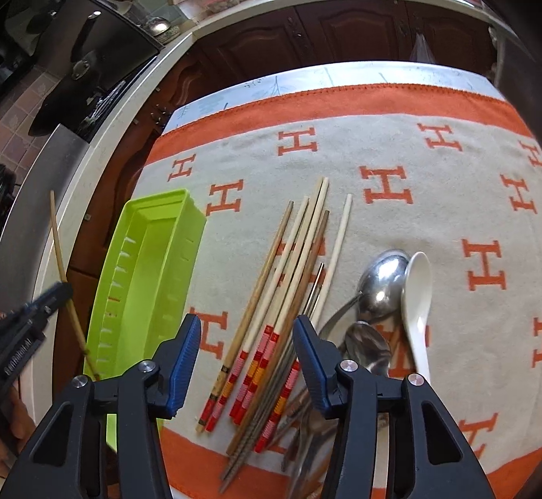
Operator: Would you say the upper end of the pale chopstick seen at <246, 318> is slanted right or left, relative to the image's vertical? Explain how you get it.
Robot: Ends: upper <291, 201>; lower <198, 432>
Result: right
